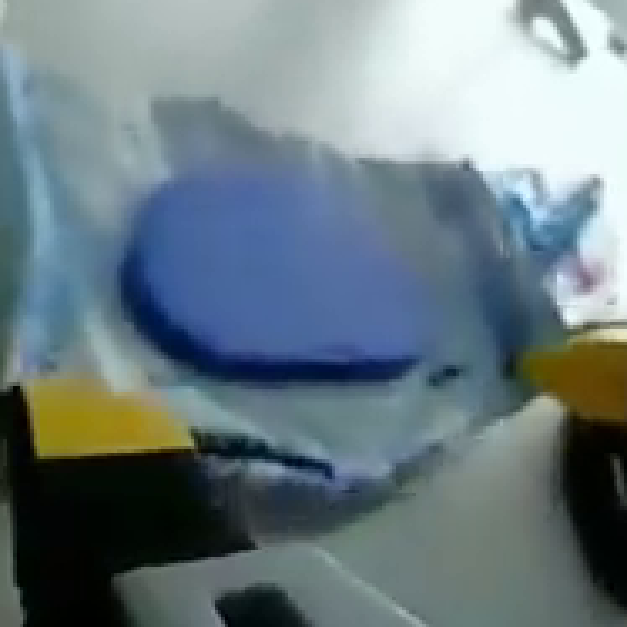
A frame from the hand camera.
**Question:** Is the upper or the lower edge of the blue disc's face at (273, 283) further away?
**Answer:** upper

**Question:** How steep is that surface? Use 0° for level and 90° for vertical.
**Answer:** 5 degrees

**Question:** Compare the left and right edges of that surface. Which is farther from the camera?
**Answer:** right

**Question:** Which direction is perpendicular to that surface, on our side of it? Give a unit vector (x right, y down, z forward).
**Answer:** [0.55, -0.59, -0.59]

